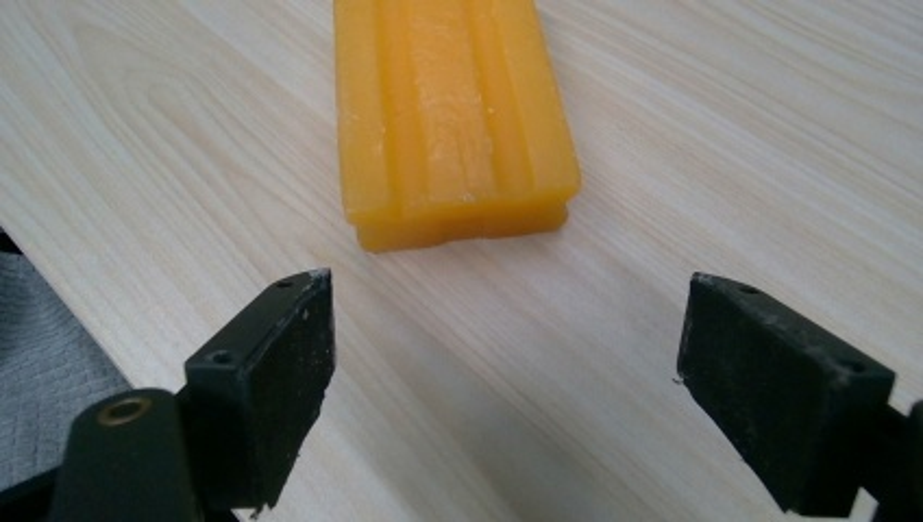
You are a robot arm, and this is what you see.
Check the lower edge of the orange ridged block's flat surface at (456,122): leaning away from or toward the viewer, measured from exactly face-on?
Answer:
toward
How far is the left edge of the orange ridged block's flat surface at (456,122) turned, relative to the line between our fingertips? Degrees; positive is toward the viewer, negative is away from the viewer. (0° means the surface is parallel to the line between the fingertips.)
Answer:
0
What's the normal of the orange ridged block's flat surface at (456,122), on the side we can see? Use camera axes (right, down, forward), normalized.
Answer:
[0.00, -0.34, -0.94]
